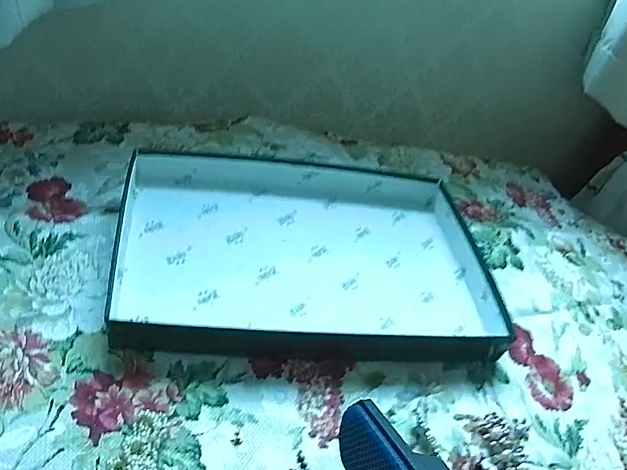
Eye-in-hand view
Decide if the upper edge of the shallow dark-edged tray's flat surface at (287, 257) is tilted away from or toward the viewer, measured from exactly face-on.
away
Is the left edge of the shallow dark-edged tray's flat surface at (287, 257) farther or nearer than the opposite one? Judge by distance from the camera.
nearer
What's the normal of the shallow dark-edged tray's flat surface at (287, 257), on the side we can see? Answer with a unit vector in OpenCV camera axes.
(0.25, -0.73, -0.63)
